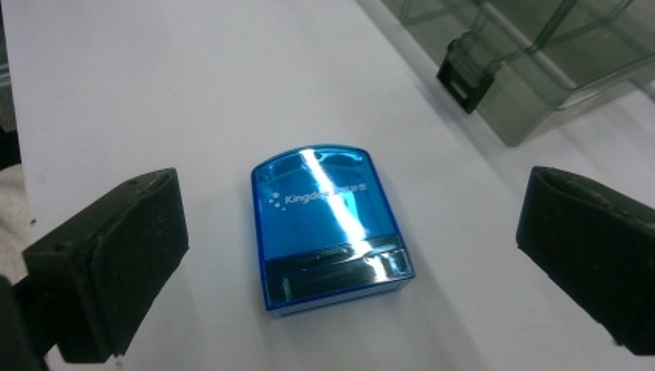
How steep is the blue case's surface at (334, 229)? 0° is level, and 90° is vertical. 2 degrees
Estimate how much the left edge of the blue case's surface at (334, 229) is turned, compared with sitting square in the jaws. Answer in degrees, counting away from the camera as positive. 0
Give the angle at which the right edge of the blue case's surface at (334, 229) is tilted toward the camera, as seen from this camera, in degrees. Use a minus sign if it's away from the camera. -2
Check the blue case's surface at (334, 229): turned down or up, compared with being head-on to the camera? up
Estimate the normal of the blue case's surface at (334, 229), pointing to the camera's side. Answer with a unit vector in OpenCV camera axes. (0.01, -0.44, -0.90)
